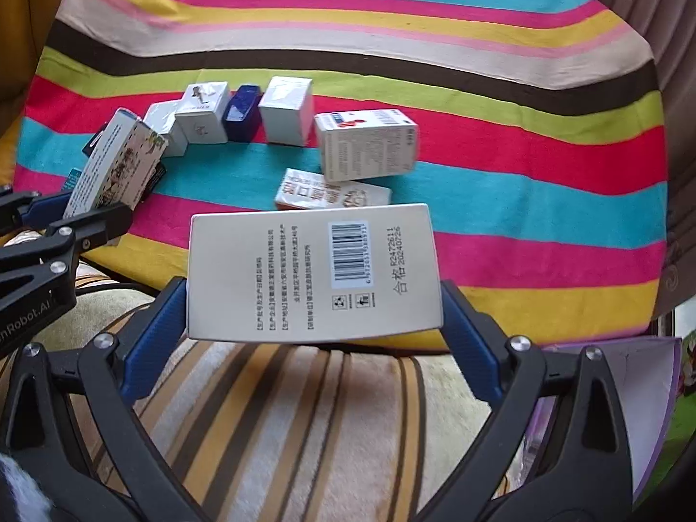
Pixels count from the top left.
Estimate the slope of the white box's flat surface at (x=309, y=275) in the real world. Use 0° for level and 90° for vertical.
9°
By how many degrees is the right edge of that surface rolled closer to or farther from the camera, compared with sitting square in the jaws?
closer by 1°
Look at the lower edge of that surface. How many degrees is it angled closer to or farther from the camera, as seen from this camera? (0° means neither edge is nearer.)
closer by 6°
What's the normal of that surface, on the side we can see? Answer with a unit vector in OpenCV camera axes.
(0.10, -0.15, -0.98)
